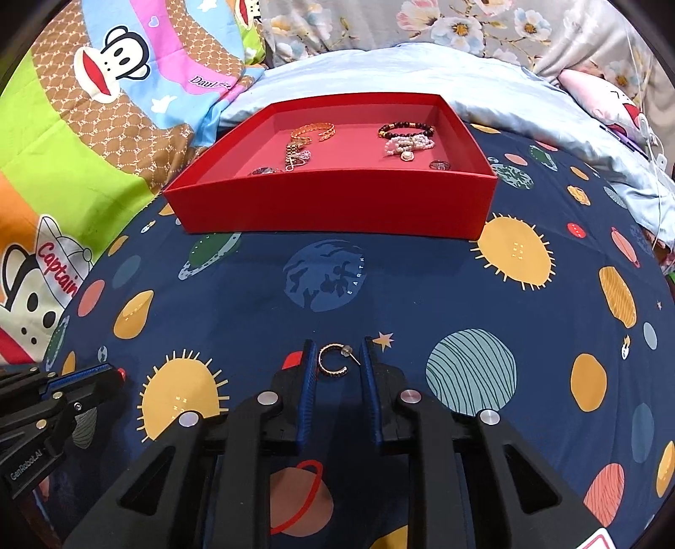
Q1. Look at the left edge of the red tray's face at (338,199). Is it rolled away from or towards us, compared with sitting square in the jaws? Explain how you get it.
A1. Normal (right, down, forward): x=-0.16, y=0.79, z=-0.59
Line between the fingertips: x=1.00, y=0.00, z=0.00
Result: away

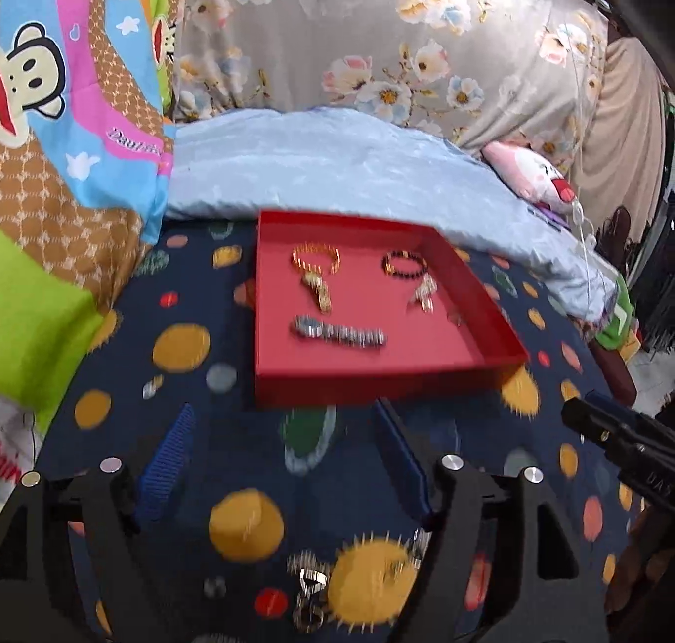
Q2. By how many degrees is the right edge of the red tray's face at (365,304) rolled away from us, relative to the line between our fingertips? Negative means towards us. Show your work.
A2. Normal (right, down, forward): x=0.20, y=-0.69, z=-0.69
Line between the fingertips: x=0.98, y=0.01, z=0.20
Result: 3

